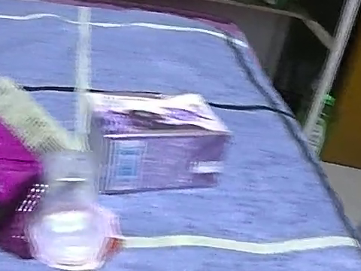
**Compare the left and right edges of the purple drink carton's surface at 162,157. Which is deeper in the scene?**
Right

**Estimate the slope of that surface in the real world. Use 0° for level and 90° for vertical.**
85 degrees

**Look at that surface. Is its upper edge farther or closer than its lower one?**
Closer

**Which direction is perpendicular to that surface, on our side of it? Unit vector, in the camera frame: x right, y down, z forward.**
(0.39, 0.47, -0.79)

